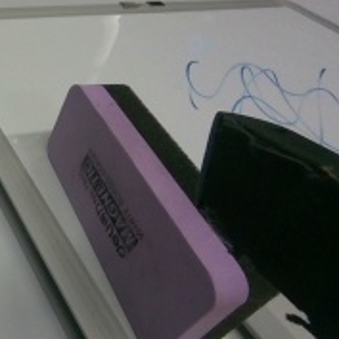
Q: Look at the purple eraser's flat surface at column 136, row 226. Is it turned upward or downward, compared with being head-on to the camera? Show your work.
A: Normal (right, down, forward): [-0.75, 0.08, -0.66]
Result: down
